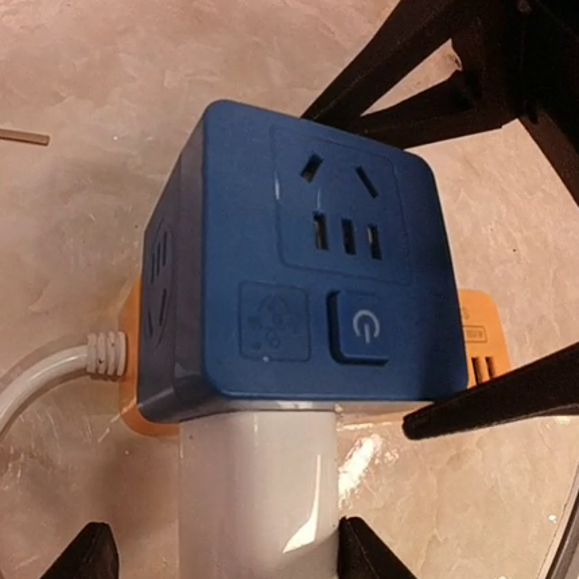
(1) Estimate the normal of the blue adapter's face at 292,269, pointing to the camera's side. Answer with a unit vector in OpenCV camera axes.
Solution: [0.44, -0.31, -0.84]
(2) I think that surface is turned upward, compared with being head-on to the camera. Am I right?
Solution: yes
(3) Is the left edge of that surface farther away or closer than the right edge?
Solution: closer
